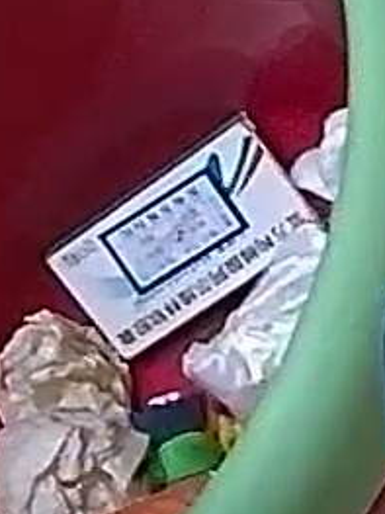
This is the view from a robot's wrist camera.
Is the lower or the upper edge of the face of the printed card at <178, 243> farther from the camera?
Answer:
Lower.
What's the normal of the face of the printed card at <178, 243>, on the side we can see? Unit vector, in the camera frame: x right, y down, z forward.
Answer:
(-0.05, 0.30, -0.95)
